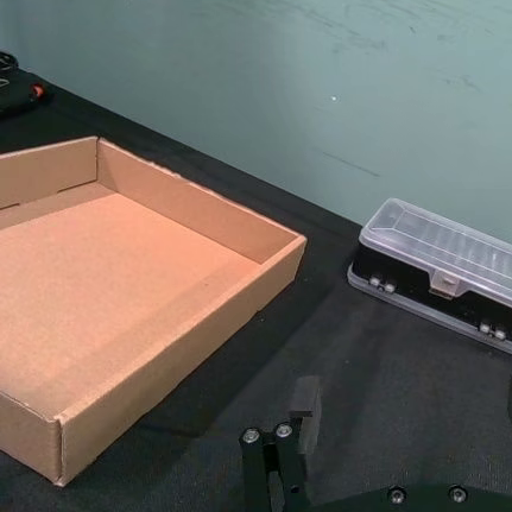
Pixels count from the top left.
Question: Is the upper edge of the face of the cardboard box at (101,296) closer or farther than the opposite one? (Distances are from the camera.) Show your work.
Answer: Normal (right, down, forward): [0.18, -0.81, -0.55]
Result: farther

